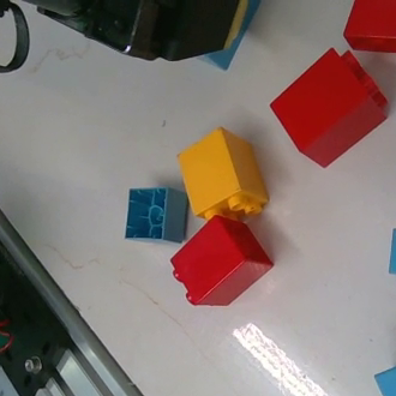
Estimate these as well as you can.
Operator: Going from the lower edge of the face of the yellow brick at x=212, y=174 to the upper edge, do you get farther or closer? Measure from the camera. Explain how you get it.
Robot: Normal (right, down, forward): [-0.59, -0.19, -0.79]
Result: farther
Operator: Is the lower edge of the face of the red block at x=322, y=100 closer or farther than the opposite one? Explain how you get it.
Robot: Normal (right, down, forward): [-0.60, -0.19, -0.78]
Result: closer
